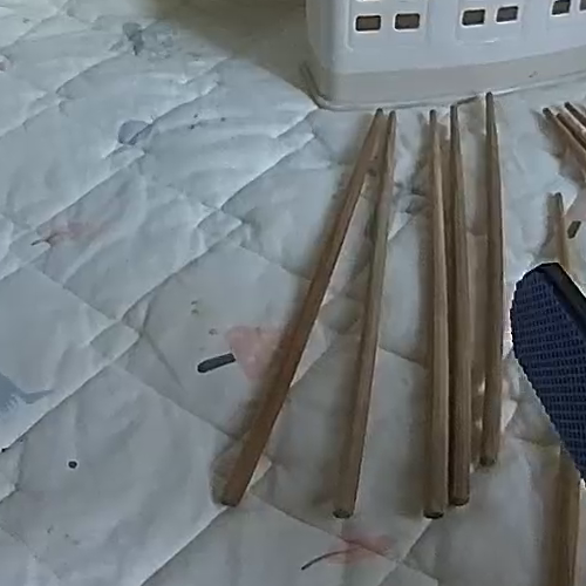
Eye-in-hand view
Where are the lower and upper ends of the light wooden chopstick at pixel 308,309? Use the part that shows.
226,504 and 380,109
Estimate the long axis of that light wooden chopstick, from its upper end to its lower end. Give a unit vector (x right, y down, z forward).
(-0.29, 0.72, -0.63)
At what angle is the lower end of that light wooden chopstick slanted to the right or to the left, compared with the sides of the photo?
21 deg left
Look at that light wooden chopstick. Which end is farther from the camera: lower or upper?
upper
